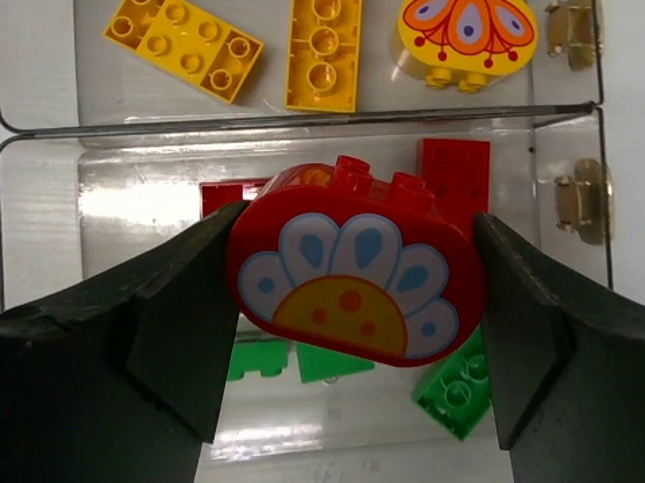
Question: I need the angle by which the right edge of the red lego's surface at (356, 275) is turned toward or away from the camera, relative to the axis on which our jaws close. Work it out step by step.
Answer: Normal (right, down, forward): [-0.11, 0.41, -0.90]
Line between the fingertips: [0.99, 0.02, -0.11]
Result: 0 deg

